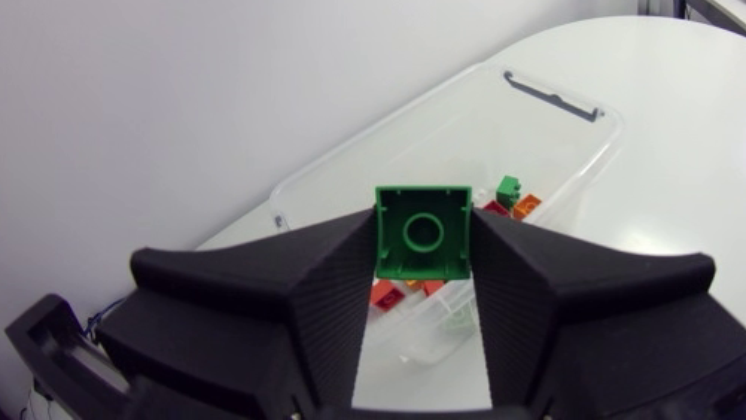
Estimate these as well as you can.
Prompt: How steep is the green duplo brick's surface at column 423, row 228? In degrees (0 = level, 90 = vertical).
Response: 49 degrees.

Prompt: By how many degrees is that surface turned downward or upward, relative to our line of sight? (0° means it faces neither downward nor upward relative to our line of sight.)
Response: 13 degrees downward.

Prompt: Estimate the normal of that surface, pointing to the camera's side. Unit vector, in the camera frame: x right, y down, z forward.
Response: (-0.16, 0.16, -0.97)

